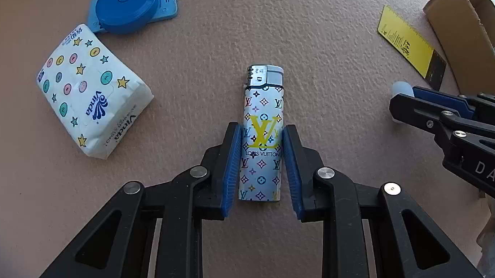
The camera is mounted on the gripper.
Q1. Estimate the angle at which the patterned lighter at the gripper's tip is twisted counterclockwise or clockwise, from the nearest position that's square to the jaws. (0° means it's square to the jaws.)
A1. clockwise by 4 degrees

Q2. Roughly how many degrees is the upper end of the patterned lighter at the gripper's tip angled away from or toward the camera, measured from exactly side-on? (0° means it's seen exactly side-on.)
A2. away by 10 degrees

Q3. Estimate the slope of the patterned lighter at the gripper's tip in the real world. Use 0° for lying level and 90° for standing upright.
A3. 1 degree

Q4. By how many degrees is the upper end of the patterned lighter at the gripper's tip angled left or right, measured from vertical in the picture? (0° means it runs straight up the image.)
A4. right by 3 degrees

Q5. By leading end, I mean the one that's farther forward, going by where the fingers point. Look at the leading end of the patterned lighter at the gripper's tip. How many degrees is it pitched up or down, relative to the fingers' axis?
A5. up by 50 degrees

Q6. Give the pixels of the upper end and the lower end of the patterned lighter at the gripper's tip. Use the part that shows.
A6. (266, 65) and (258, 200)

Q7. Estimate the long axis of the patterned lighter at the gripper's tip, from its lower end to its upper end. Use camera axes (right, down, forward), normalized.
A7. x=0.07, y=-0.99, z=0.13

